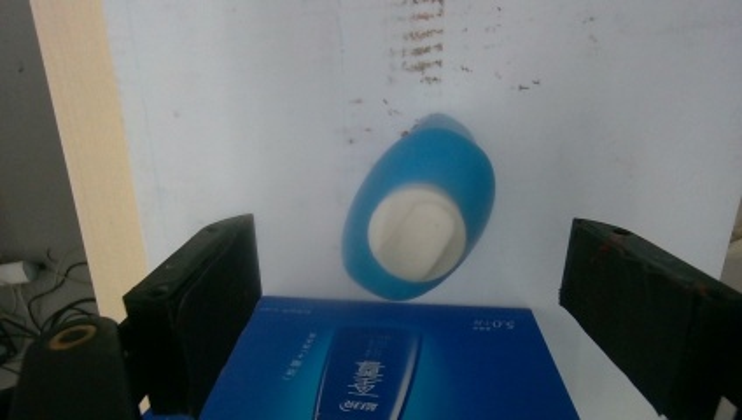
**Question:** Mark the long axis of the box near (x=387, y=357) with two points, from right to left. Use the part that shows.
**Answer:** (x=570, y=365) and (x=212, y=348)

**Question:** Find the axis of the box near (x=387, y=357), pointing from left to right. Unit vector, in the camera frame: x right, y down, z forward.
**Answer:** (0.99, 0.01, -0.11)

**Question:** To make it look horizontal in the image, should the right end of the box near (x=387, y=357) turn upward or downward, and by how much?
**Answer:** Turn it upward by 3°.

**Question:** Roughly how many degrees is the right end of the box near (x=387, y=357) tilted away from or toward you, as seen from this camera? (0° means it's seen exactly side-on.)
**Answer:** Toward me by 4°.

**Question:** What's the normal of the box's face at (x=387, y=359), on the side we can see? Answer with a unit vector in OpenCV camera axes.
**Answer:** (-0.03, -0.96, -0.28)

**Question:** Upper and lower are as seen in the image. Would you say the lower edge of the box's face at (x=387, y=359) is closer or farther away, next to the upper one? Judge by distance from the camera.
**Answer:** Closer.

